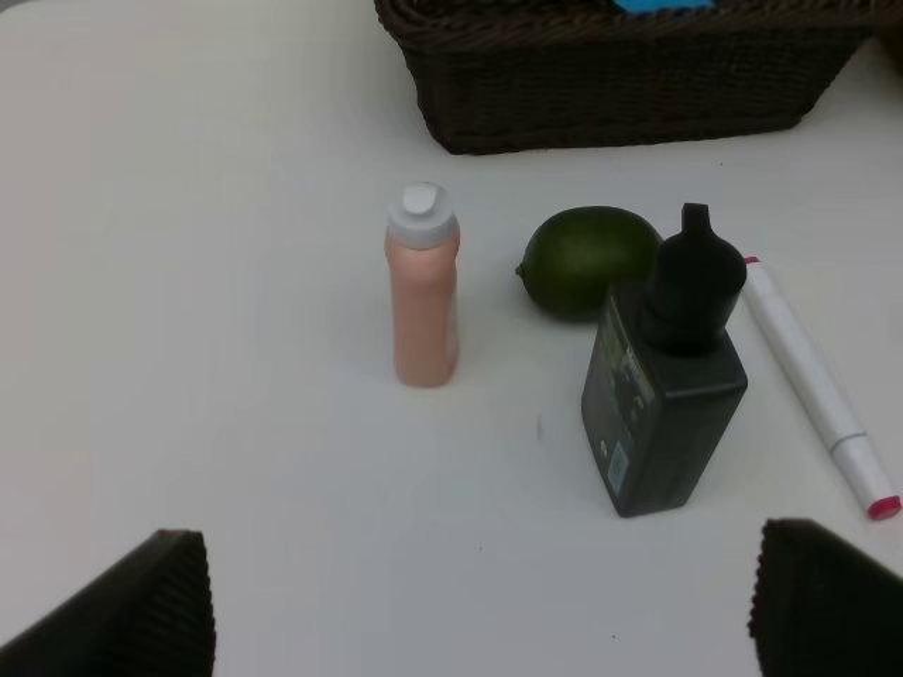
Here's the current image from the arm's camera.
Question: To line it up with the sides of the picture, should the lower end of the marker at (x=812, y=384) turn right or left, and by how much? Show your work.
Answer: Ends: lower (x=889, y=517); upper (x=742, y=262)
Result: Turn it left by 30°

